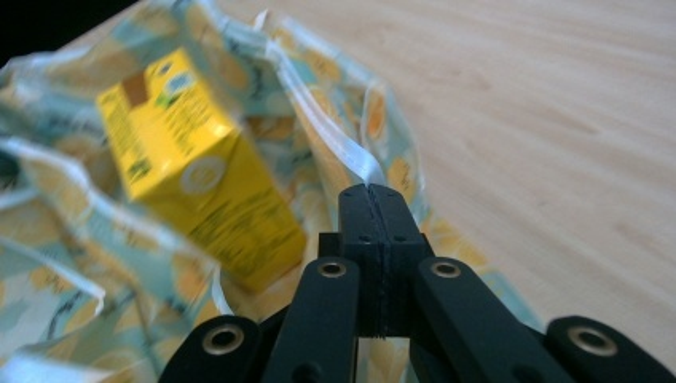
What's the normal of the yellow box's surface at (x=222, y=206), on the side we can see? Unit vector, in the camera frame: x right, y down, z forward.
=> (0.57, 0.63, -0.52)
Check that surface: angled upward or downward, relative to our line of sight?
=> downward
